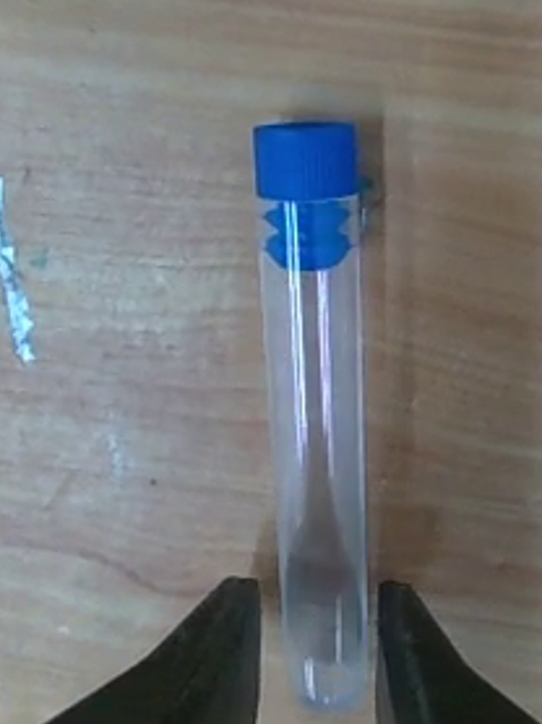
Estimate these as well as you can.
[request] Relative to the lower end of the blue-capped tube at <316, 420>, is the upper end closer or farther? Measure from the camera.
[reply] closer
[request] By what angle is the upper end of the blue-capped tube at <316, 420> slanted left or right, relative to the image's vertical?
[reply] 3° left
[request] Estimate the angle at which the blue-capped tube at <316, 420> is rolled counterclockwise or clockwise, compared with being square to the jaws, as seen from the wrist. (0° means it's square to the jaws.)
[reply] 2° counterclockwise
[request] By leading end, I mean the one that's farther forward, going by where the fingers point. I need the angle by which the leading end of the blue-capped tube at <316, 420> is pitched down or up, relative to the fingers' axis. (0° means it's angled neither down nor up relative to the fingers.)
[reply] 66° up
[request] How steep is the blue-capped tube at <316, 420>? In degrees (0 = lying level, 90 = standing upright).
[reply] 4°
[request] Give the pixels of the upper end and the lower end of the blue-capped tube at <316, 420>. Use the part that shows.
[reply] <302, 122> and <329, 710>
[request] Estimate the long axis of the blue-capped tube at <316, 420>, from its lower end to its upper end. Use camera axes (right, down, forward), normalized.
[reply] x=-0.06, y=-0.95, z=-0.32
